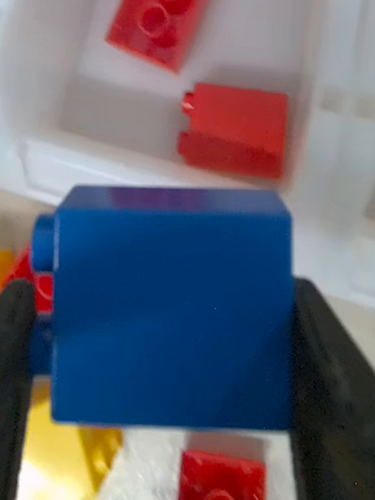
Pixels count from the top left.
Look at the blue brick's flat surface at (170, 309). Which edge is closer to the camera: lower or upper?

The upper edge.

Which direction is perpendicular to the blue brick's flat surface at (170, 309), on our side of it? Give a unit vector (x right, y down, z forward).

x=0.02, y=0.36, z=-0.93

